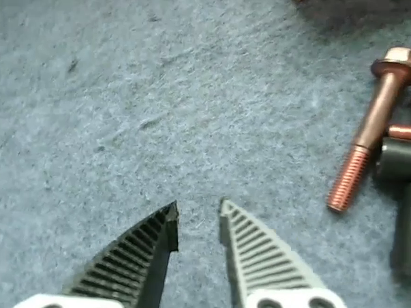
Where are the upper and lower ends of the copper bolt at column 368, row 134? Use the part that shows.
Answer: column 404, row 47 and column 336, row 211
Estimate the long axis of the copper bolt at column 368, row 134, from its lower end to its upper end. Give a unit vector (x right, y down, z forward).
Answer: [0.40, -0.91, 0.07]
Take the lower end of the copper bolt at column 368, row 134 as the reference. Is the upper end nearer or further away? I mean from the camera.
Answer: further away
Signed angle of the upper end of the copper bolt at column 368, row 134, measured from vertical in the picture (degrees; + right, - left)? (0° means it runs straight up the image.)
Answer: 23
